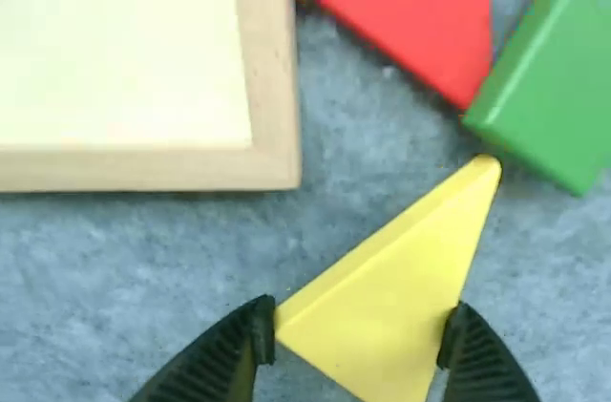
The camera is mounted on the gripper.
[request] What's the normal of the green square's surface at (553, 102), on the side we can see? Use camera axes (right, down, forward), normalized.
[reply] x=0.20, y=0.33, z=-0.92
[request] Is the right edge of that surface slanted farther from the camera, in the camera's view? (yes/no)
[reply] Yes.
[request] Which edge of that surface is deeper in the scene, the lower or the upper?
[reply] The lower edge.
